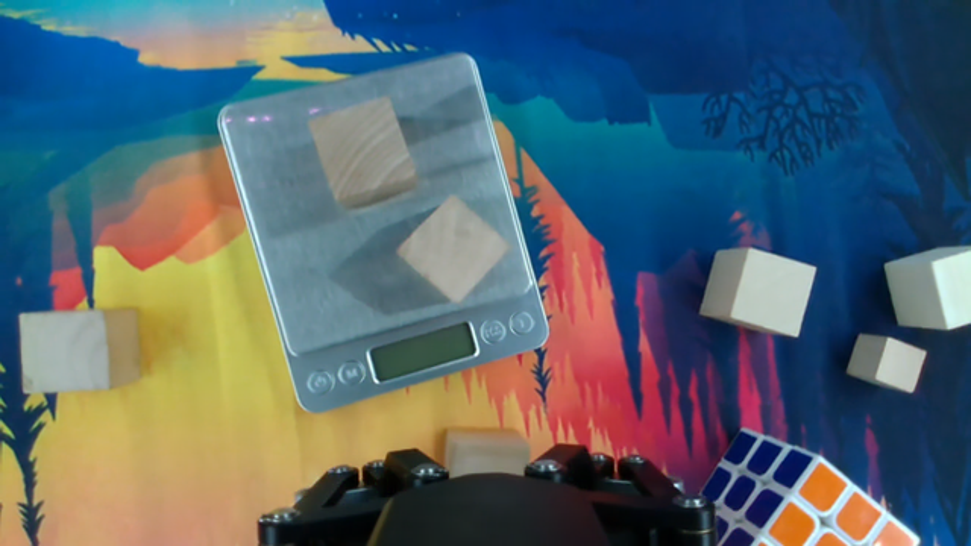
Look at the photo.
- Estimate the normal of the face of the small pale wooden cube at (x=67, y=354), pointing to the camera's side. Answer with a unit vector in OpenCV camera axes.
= x=0.10, y=-0.03, z=-0.99
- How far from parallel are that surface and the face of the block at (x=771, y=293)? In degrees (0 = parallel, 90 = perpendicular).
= 1°
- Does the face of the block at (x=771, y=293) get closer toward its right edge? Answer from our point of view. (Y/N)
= N
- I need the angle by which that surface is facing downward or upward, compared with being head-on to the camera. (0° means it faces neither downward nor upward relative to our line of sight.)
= 2° down
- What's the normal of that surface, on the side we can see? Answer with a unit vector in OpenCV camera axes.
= x=0.10, y=0.00, z=-1.00
